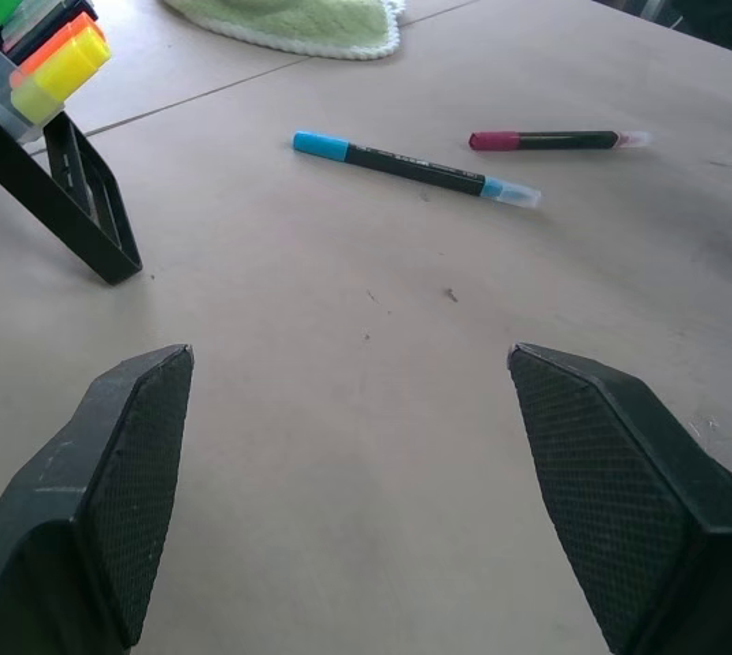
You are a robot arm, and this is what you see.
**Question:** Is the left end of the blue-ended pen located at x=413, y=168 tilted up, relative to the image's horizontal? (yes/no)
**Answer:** Yes

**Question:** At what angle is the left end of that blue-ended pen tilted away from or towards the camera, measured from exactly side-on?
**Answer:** 5 deg towards

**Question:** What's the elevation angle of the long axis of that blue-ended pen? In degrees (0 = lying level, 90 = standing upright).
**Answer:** 0 deg

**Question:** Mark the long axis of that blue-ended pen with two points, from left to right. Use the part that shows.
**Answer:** x=293, y=138 and x=539, y=200

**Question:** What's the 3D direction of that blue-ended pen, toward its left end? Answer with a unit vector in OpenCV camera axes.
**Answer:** [-0.96, -0.26, -0.08]

